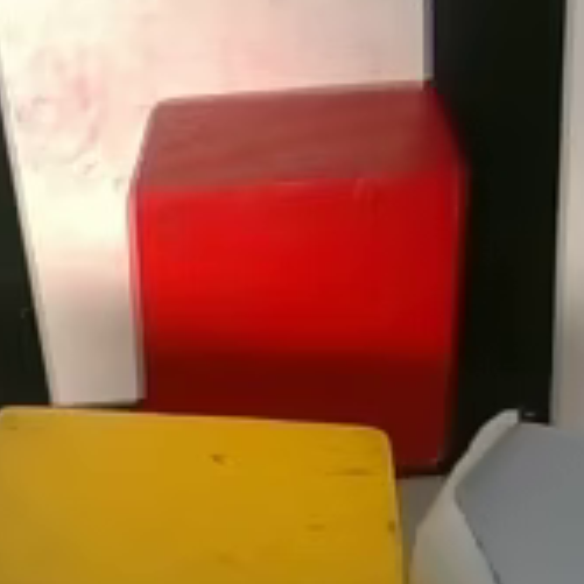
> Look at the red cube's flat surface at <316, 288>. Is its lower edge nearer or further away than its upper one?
further away
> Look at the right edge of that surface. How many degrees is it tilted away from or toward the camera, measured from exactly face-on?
1° away from the camera
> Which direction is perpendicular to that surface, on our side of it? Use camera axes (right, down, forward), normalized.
[0.00, 0.34, -0.94]
